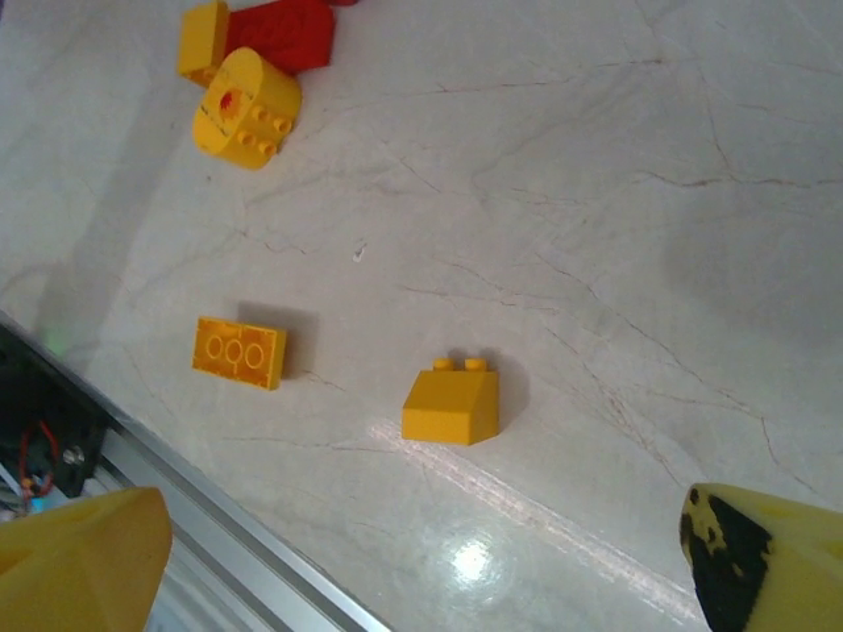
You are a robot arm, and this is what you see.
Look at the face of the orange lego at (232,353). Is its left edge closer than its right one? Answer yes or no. no
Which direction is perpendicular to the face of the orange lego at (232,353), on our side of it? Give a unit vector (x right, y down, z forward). [-0.46, -0.04, -0.89]
